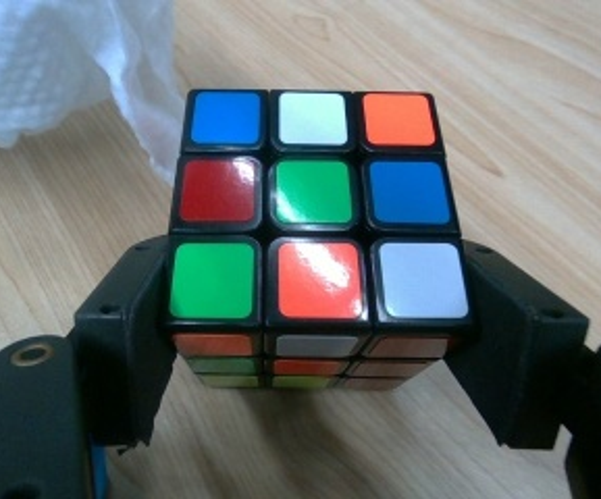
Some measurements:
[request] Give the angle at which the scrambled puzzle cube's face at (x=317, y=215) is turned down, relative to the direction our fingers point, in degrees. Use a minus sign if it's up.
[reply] -45
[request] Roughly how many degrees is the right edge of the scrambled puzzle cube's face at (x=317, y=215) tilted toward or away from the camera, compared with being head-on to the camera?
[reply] away by 6°
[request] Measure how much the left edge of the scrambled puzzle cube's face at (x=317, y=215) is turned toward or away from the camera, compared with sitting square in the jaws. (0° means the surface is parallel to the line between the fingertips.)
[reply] away by 1°
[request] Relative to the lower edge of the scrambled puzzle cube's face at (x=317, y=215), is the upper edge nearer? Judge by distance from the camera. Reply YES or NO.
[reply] NO
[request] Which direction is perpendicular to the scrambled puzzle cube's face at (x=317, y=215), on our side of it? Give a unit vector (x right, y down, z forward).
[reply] [0.07, -0.45, -0.89]
